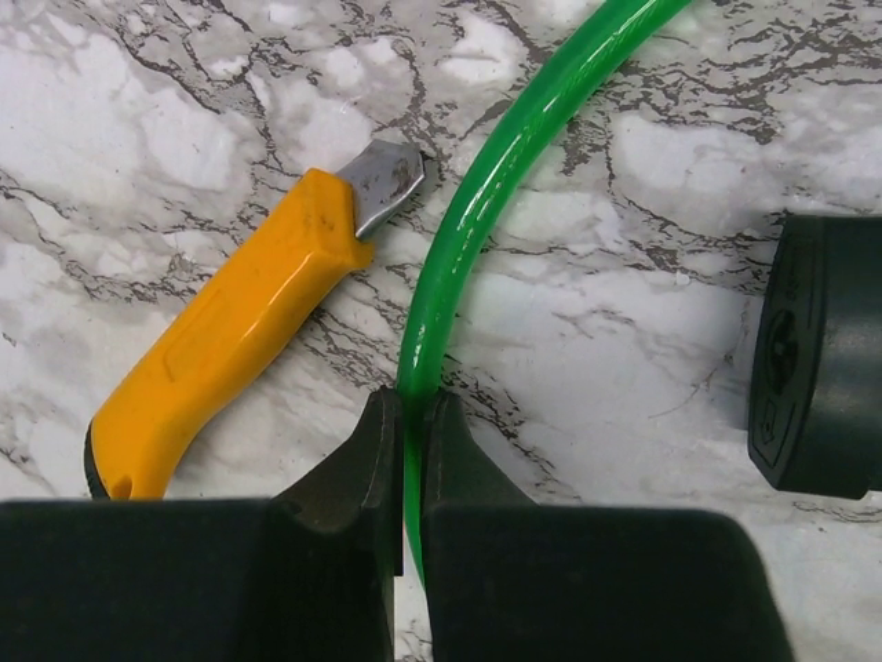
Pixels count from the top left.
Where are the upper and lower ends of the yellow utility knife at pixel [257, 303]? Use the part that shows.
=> [409, 141] and [85, 489]
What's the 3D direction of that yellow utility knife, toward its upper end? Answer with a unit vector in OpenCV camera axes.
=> (0.71, -0.65, -0.26)
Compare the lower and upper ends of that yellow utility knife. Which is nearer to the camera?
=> Upper.
